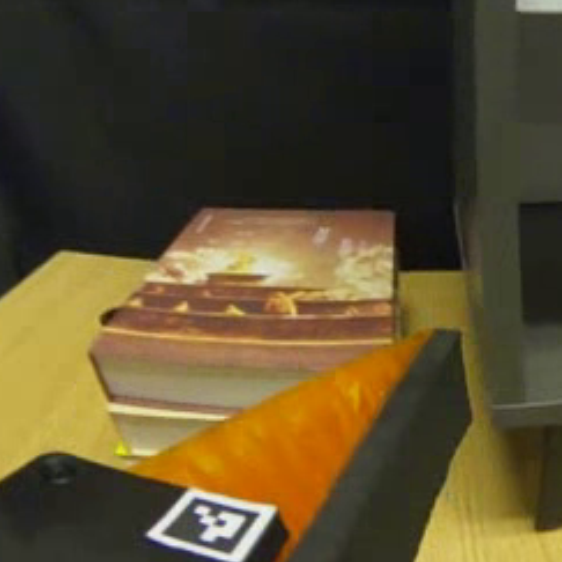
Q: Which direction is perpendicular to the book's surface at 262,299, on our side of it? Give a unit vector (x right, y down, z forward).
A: [-0.11, -0.88, -0.47]
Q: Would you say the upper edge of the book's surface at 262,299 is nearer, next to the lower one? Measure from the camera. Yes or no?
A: no
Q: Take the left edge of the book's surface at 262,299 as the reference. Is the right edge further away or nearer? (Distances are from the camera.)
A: nearer
